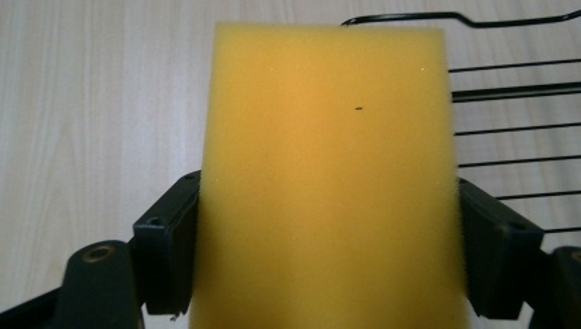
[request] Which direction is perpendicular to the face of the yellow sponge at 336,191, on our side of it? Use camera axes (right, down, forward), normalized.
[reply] [0.00, -0.17, -0.99]
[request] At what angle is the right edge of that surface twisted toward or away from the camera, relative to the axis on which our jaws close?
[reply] 0°.
